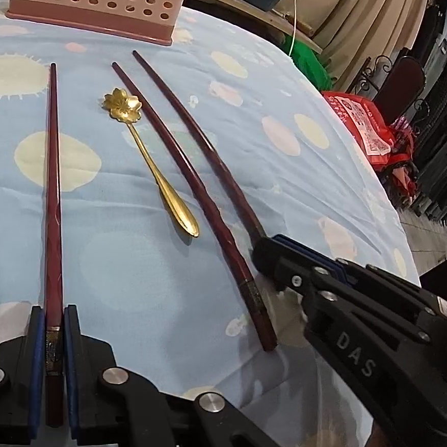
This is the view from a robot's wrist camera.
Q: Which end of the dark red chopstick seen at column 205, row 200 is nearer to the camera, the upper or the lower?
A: the lower end
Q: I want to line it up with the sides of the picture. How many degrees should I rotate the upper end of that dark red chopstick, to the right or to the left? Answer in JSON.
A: {"turn": "right", "degrees": 29}
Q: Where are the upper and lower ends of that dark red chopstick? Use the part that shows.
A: column 113, row 63 and column 271, row 350
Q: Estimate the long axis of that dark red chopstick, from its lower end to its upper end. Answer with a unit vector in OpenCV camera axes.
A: [-0.46, -0.83, 0.31]
